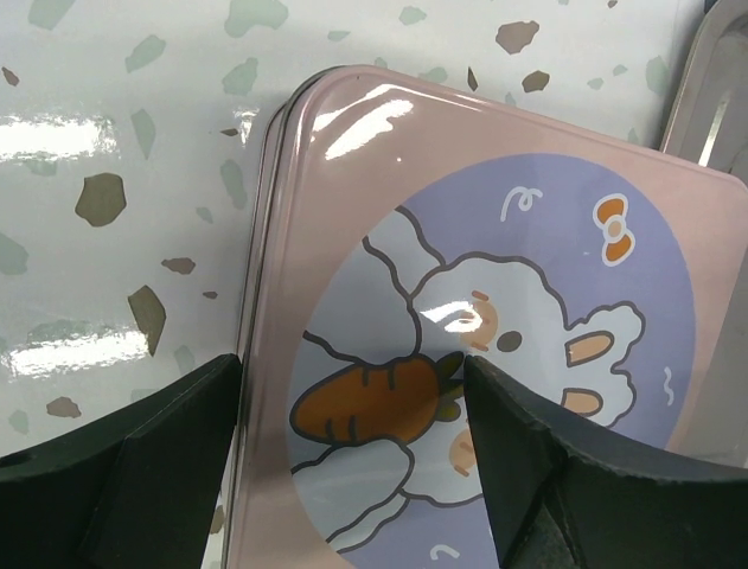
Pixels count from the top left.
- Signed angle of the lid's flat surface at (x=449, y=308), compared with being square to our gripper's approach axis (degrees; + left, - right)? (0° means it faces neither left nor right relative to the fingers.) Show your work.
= Normal (right, down, forward): (0.33, 0.26, -0.91)
Fingers: (0.00, -0.74, 0.67)
Result: -22
